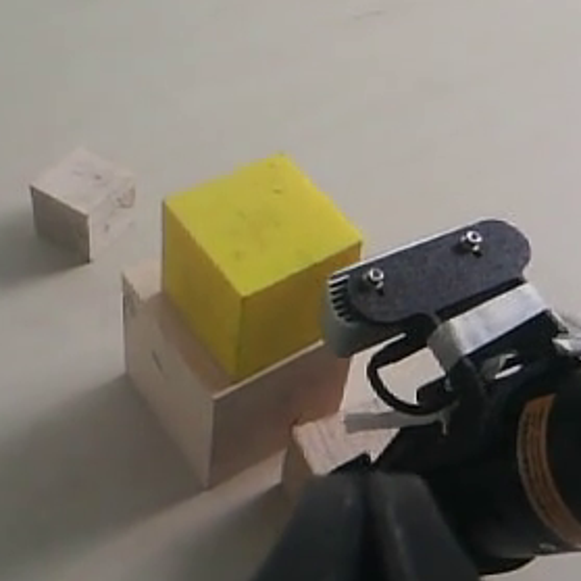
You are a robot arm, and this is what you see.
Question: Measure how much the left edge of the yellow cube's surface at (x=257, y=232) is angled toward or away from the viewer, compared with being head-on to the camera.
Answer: Toward by 4°

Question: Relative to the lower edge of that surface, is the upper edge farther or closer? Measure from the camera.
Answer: Farther

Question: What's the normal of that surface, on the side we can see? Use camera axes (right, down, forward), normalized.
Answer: [0.08, -0.64, -0.76]

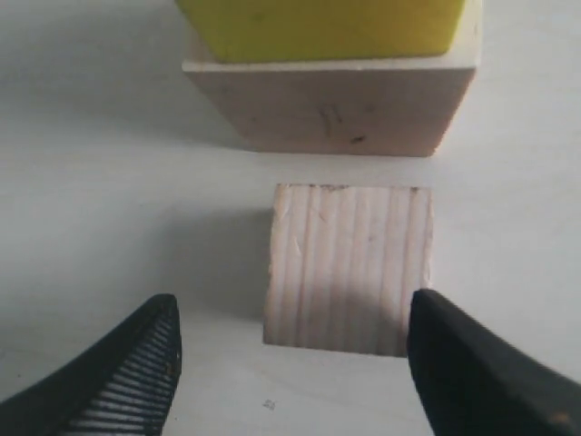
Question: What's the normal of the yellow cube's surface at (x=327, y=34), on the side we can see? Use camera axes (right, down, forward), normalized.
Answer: [-0.05, 0.99, -0.14]

